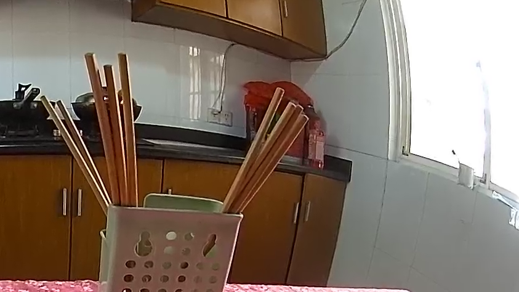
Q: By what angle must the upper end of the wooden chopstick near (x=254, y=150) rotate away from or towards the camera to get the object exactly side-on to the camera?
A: Turn it 4° towards the camera
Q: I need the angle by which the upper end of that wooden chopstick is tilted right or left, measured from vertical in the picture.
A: 25° right
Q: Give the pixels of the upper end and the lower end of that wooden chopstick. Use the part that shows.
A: (x=281, y=88) and (x=223, y=211)
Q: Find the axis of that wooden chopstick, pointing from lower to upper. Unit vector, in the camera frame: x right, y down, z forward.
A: (0.47, -0.88, 0.08)
